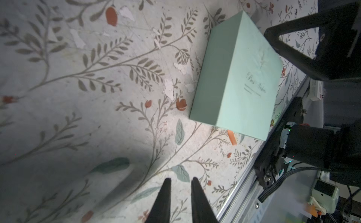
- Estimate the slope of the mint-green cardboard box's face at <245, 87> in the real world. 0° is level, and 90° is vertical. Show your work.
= Normal (right, down, forward): [0.51, 0.12, -0.85]
Up: [0.54, 0.10, -0.84]
Result: 2 degrees
